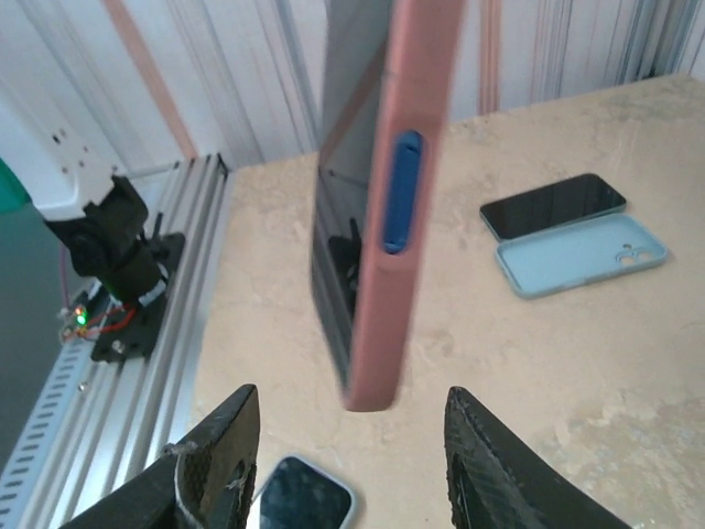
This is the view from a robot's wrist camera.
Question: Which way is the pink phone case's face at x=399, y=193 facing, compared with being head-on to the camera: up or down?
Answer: Down.

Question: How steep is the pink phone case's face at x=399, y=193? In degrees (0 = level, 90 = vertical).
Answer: 67°.

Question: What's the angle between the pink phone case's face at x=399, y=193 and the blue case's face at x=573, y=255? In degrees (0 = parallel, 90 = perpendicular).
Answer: 65°.

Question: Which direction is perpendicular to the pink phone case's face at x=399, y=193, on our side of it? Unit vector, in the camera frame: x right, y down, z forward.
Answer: [0.02, 0.36, -0.93]

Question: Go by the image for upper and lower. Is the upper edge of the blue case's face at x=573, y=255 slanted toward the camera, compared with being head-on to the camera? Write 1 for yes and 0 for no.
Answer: 0

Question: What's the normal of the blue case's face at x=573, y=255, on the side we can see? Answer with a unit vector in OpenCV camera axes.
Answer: [-0.19, -0.67, -0.71]

